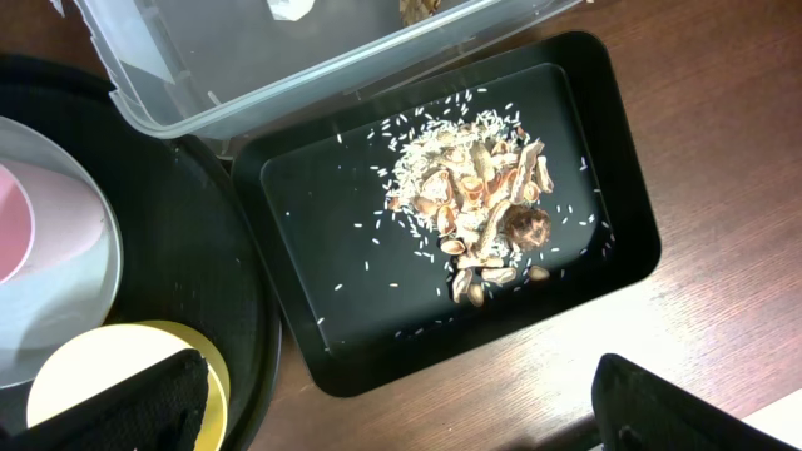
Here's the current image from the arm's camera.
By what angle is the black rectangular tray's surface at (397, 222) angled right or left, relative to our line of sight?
6° right
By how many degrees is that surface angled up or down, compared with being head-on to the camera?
4° down
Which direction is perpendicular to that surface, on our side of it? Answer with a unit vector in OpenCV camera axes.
[0.10, 0.08, -0.99]
